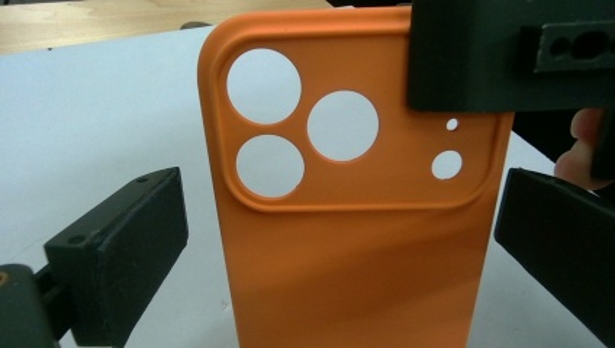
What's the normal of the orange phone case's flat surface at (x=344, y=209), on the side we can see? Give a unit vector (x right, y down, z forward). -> (-0.01, 0.39, -0.92)
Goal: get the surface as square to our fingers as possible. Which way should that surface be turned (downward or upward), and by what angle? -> Turn it 6° upward
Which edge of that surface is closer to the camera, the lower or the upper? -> The upper edge
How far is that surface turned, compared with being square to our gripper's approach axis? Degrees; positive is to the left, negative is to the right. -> 1
